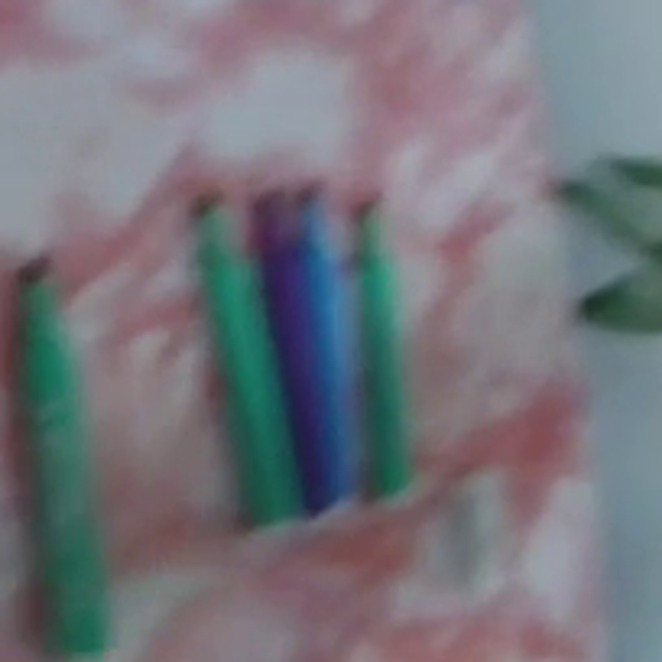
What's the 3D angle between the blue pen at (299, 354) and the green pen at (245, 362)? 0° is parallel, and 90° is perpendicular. 6 degrees.
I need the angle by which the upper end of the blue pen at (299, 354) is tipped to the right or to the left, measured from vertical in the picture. To the left by 9 degrees.
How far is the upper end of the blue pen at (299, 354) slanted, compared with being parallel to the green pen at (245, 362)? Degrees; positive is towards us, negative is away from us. -5
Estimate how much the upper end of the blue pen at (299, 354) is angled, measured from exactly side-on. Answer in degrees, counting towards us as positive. 6
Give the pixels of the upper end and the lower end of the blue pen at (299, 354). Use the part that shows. (271, 196) and (323, 512)
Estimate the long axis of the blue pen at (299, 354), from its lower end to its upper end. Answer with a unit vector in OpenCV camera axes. [-0.18, -0.98, -0.10]
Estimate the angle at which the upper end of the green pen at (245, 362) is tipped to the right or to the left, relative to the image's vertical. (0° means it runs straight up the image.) To the left by 12 degrees.
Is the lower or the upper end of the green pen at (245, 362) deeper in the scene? The lower end.
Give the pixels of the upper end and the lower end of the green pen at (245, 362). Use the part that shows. (208, 200) and (278, 523)
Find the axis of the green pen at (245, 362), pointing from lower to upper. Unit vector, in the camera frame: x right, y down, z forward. [-0.22, -0.96, -0.19]
